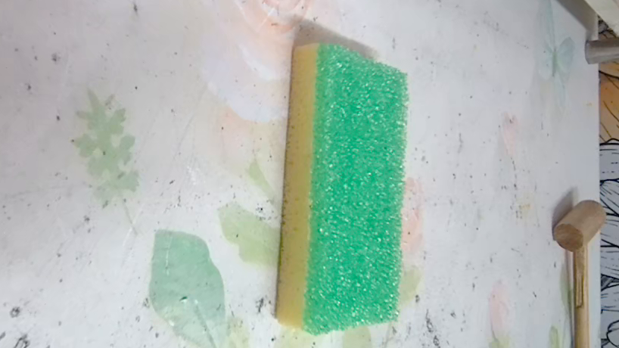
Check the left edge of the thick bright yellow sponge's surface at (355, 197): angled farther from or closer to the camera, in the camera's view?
Closer.
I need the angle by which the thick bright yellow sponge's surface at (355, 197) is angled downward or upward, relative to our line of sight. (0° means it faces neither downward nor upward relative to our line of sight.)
Down by 5 degrees.
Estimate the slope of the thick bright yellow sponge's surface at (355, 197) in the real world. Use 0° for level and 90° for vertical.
2 degrees.
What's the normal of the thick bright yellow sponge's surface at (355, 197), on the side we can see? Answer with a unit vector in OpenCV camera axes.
(0.76, 0.02, -0.64)
